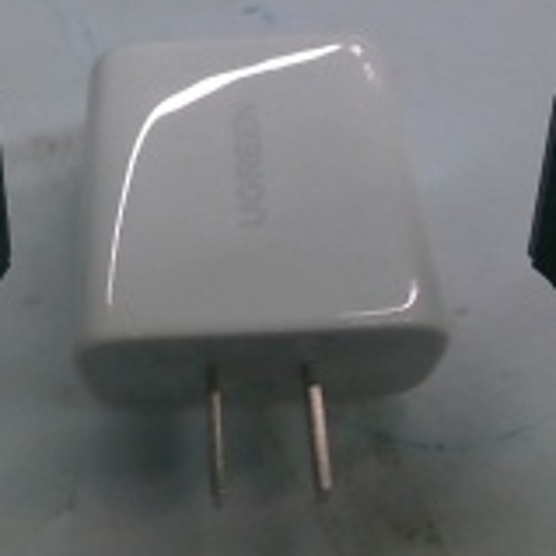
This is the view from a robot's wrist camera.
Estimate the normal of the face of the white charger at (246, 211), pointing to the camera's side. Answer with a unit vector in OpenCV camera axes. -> x=0.05, y=-0.42, z=-0.90
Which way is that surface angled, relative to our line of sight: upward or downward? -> upward
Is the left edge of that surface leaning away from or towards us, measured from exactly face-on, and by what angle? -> towards us by 1°
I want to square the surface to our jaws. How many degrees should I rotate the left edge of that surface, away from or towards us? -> turn it towards us by 2°
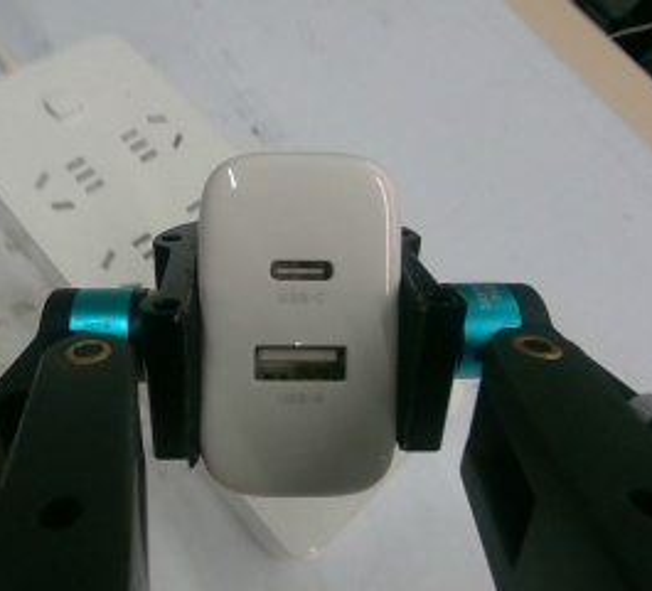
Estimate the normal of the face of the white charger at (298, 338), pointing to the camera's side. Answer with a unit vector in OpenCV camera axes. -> x=0.13, y=0.04, z=-0.99
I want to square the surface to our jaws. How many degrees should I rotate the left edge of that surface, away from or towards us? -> turn it towards us by 2°
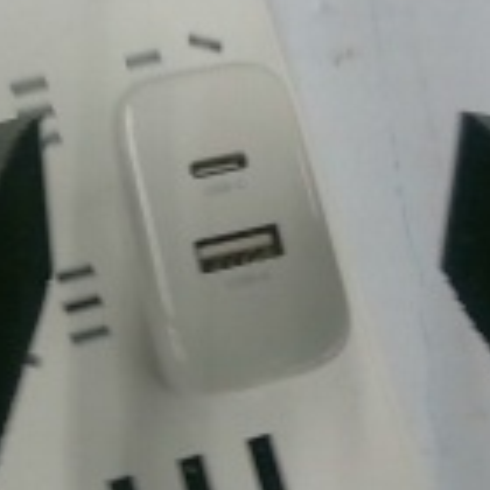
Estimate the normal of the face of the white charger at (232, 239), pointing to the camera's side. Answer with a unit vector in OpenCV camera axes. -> x=0.14, y=-0.20, z=-0.97
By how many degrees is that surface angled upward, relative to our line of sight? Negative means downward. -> 12
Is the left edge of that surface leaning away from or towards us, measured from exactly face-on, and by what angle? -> towards us by 7°
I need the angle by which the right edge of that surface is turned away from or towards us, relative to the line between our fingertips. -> away from us by 3°
